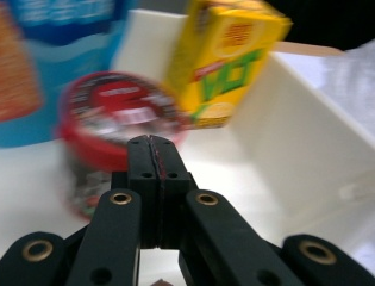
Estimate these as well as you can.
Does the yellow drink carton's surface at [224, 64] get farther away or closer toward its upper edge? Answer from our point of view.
closer
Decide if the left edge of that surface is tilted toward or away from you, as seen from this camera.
toward
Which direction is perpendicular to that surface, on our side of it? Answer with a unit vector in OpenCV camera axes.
x=0.42, y=0.71, z=-0.57
